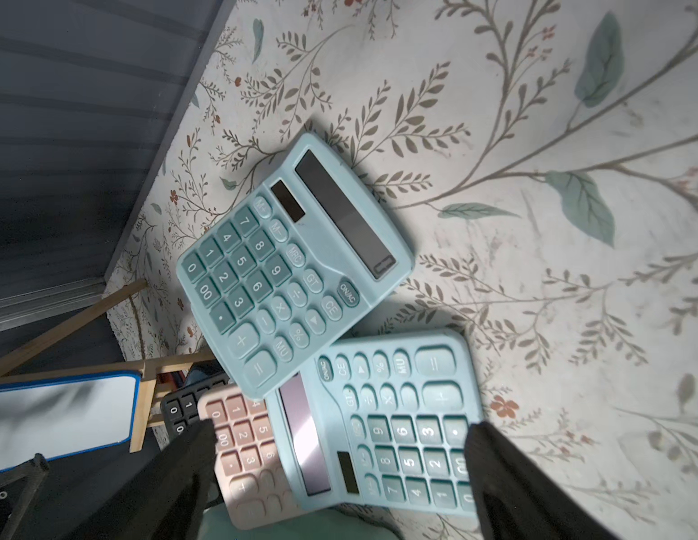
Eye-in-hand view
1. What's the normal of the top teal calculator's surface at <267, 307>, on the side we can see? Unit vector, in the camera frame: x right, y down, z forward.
(-0.18, -0.13, -0.98)
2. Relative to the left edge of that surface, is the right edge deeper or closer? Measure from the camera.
closer
